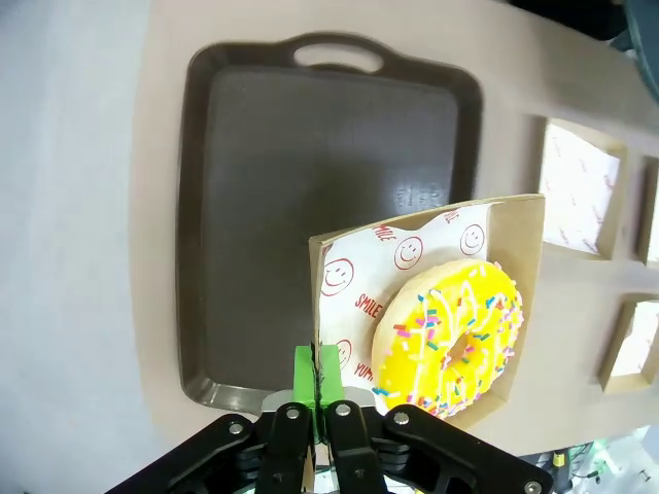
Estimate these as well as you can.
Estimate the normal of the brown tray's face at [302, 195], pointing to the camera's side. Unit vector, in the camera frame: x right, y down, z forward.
[0.02, 0.21, -0.98]

